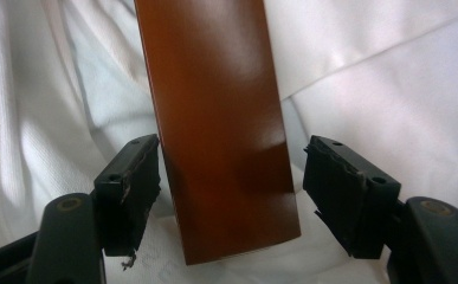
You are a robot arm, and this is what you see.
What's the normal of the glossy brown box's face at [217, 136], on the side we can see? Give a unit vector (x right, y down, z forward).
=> [0.15, 0.06, -0.99]
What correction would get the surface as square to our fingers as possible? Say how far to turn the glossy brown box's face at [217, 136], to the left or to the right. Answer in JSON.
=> {"turn": "left", "degrees": 3}
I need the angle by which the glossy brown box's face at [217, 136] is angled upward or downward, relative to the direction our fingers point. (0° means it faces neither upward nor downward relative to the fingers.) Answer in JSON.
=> {"direction": "up", "degrees": 14}
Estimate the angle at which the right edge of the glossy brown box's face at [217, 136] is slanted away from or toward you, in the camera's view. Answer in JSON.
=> {"direction": "away", "degrees": 6}
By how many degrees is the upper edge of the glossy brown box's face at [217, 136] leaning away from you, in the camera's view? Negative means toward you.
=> -2
